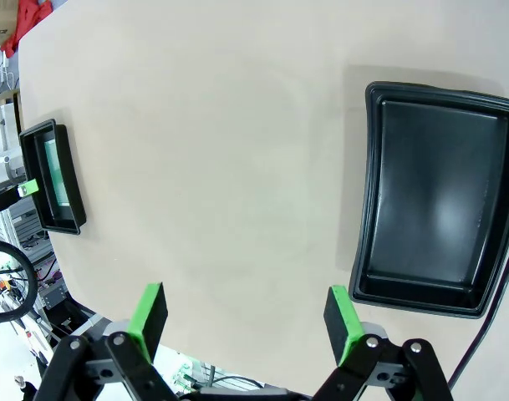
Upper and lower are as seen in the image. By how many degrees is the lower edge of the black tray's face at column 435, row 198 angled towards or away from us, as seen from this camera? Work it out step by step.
Normal (right, down, forward): (-0.41, 0.32, -0.86)
Result: 18 degrees away
